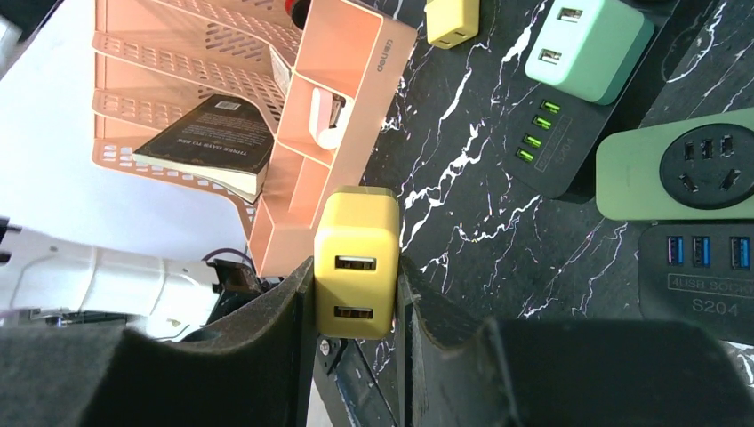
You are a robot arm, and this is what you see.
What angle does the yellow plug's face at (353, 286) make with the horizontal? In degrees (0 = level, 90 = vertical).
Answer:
56 deg
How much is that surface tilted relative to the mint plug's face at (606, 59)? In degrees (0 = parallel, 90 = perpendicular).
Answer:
29 deg
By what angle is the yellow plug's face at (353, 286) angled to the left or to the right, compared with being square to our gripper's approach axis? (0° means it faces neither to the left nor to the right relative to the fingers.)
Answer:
left by 4 deg
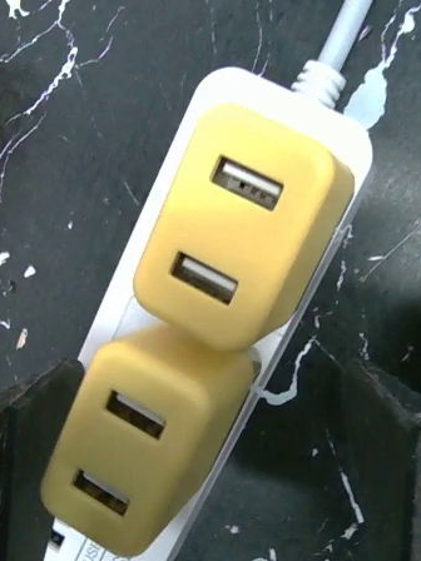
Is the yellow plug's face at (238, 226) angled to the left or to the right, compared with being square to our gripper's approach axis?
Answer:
left
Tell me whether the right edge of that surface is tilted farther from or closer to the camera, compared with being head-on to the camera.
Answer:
closer
